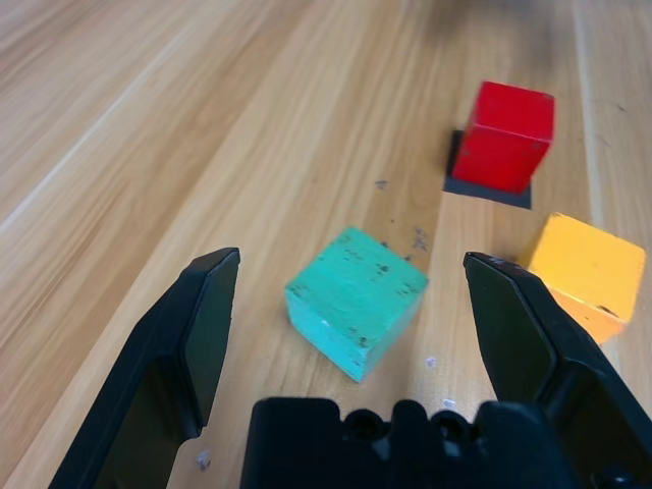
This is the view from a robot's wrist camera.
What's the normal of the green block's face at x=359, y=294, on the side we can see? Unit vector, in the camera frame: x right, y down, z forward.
x=-0.03, y=-0.55, z=-0.83
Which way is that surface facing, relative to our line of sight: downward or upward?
upward
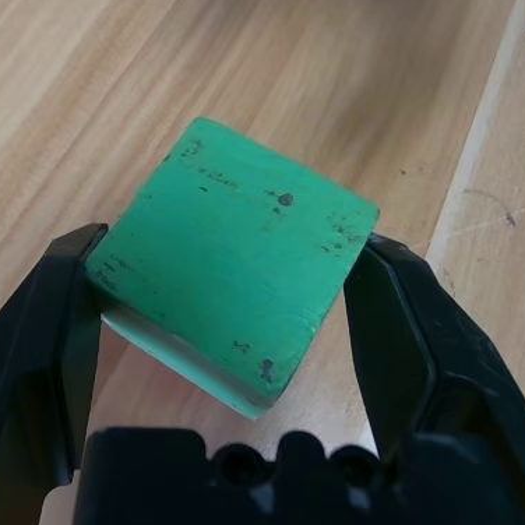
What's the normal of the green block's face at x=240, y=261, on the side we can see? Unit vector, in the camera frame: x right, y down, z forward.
x=0.14, y=-0.38, z=-0.91
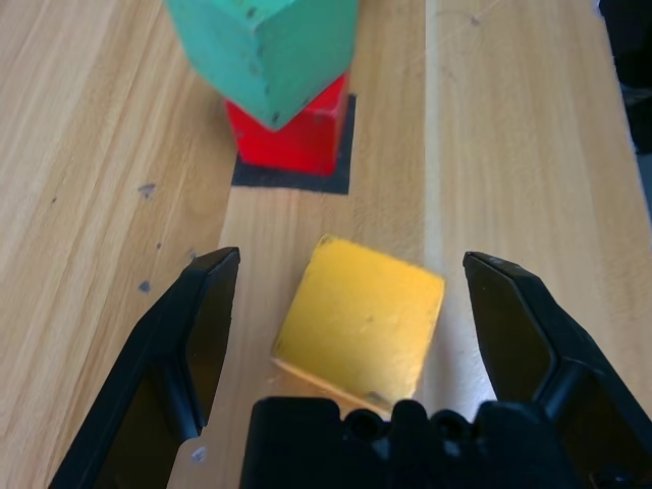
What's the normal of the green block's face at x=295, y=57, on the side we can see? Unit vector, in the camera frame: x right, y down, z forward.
x=0.73, y=0.63, z=-0.28
